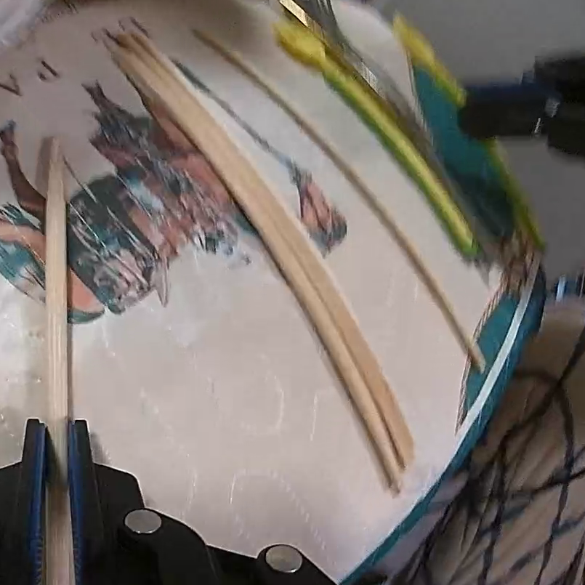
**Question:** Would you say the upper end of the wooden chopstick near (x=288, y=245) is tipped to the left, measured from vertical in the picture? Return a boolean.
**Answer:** True

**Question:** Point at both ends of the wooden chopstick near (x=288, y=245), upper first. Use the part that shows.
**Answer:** (x=120, y=37) and (x=405, y=483)

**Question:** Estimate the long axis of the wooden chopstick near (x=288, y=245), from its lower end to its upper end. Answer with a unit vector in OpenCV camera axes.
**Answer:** x=-0.53, y=-0.85, z=-0.04

